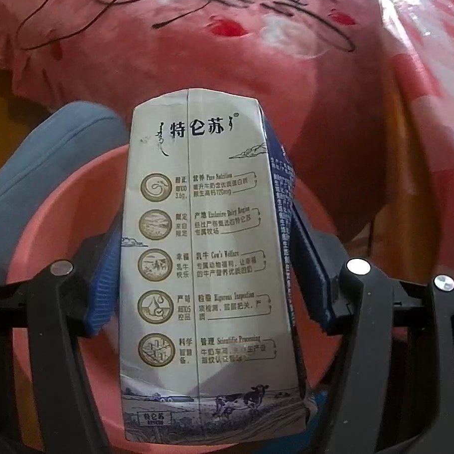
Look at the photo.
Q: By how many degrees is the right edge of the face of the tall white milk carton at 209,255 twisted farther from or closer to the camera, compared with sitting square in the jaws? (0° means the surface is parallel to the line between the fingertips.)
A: 7 degrees closer to the camera
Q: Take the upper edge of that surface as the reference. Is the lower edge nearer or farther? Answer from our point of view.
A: nearer
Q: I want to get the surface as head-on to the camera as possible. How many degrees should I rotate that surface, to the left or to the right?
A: turn it 6 degrees to the right
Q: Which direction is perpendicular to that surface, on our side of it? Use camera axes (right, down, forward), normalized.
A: x=-0.06, y=-0.32, z=-0.95
